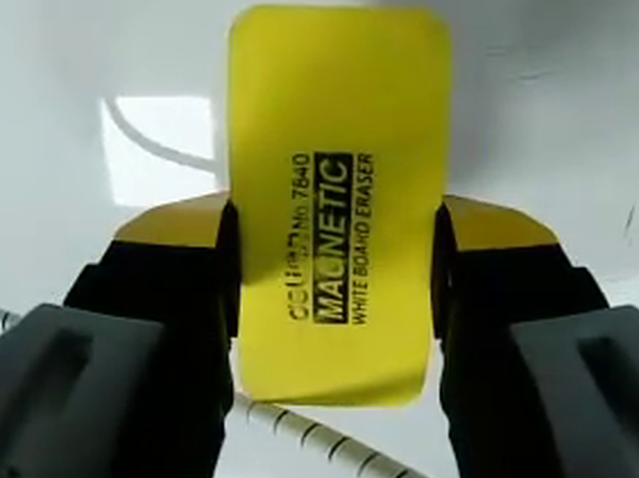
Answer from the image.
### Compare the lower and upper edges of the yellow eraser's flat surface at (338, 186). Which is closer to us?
the upper edge

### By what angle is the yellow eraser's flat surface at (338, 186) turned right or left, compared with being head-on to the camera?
right by 3°

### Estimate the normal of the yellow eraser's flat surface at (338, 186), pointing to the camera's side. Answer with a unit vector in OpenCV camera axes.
x=0.01, y=0.30, z=-0.95

